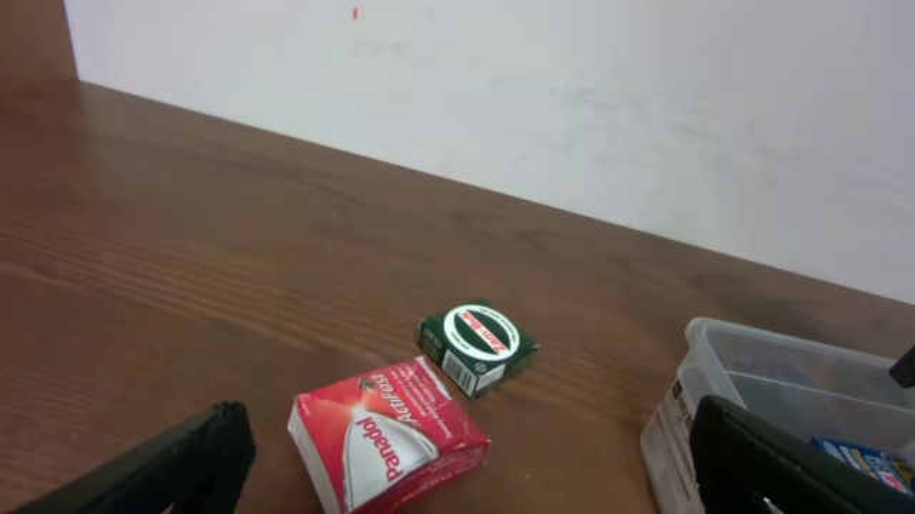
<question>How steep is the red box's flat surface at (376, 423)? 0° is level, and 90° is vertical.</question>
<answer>5 degrees</answer>
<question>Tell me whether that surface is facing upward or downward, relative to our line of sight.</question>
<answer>Up</answer>
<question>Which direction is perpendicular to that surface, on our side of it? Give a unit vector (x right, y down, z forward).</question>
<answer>[0.14, -0.85, -0.51]</answer>
